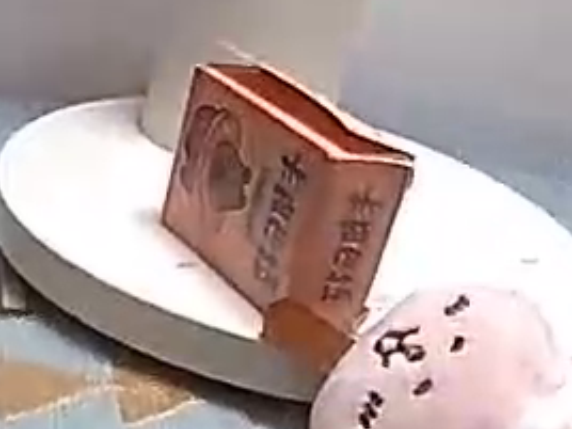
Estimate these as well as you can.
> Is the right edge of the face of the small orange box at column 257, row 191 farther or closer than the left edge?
Closer.
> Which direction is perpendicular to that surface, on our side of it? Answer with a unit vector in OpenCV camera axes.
[-0.81, -0.03, -0.59]
